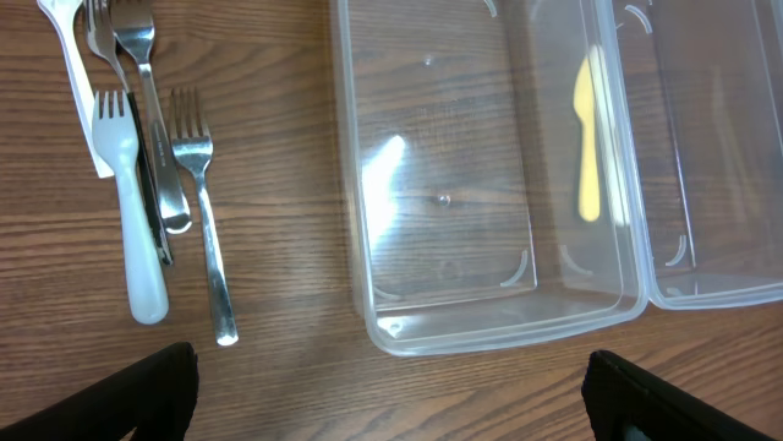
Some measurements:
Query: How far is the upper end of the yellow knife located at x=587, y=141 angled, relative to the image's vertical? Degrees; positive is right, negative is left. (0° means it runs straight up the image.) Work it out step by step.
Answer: Ends: upper x=583, y=56; lower x=590, y=221
Result: -3
